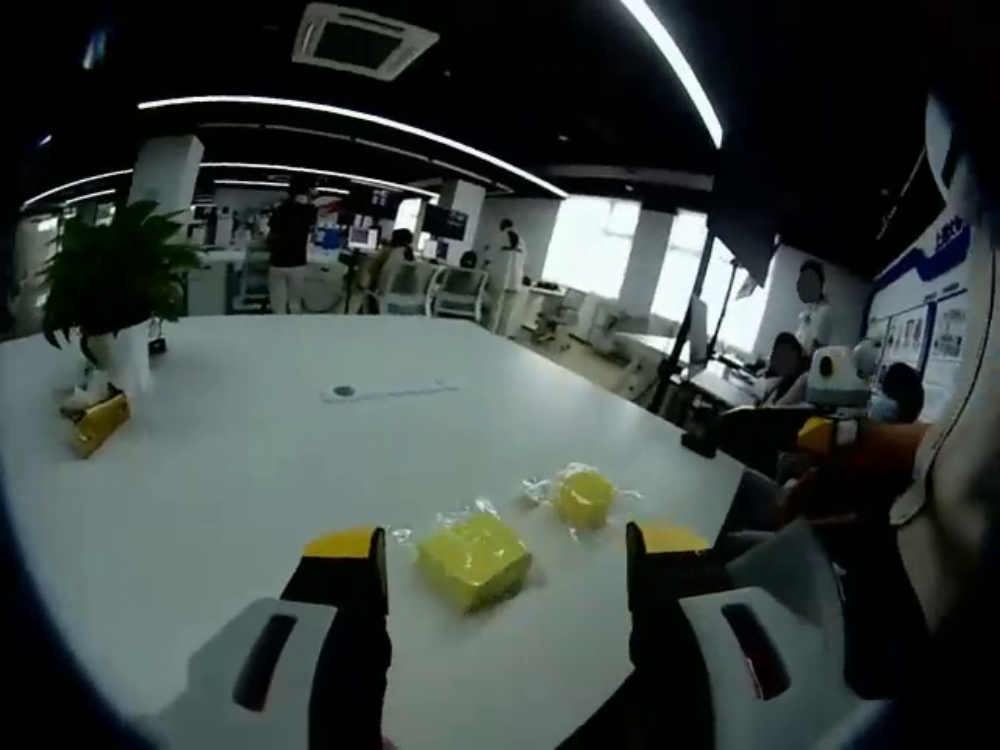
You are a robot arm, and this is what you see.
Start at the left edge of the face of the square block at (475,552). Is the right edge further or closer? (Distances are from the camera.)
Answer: Further
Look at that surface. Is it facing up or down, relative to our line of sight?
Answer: Up
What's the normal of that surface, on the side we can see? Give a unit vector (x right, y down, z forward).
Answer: (0.21, -0.92, -0.32)
